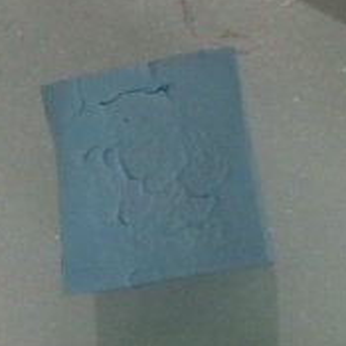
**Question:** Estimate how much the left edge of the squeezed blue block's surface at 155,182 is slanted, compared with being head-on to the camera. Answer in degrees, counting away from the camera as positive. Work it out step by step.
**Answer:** Normal (right, down, forward): [-0.11, -0.14, -0.98]
Result: 8

